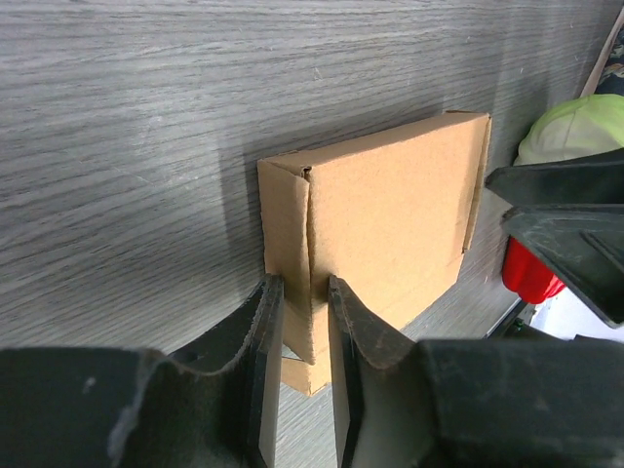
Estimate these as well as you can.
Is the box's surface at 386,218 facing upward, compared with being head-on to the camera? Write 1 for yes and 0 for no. 0
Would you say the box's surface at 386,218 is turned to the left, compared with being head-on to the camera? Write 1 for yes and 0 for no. 0
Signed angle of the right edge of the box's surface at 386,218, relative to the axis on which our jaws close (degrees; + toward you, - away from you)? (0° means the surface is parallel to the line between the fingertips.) -43
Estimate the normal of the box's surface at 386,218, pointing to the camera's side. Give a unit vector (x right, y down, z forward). x=0.69, y=0.32, z=-0.65
